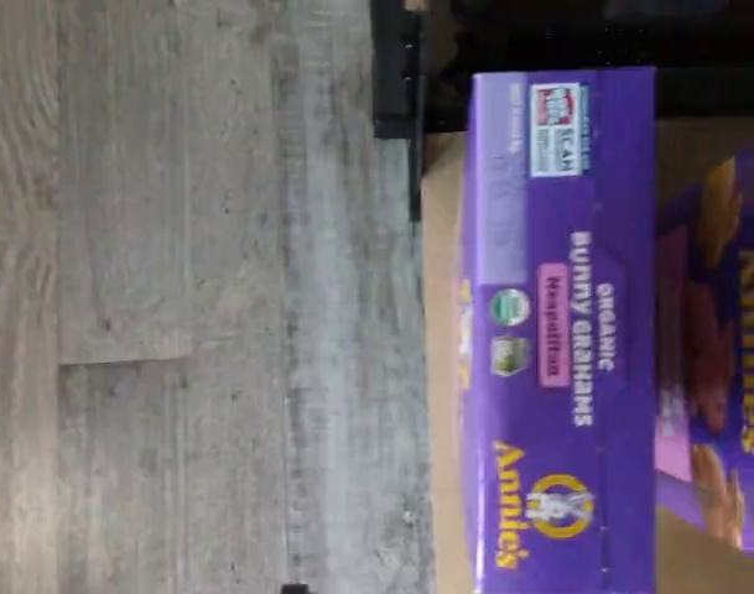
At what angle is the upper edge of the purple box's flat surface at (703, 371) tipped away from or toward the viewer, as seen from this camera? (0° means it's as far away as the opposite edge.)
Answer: 2° toward
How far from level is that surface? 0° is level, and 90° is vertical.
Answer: 89°
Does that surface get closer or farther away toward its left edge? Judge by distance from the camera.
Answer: Farther away
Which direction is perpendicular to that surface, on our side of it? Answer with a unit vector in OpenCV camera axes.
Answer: (-1.00, 0.00, 0.05)
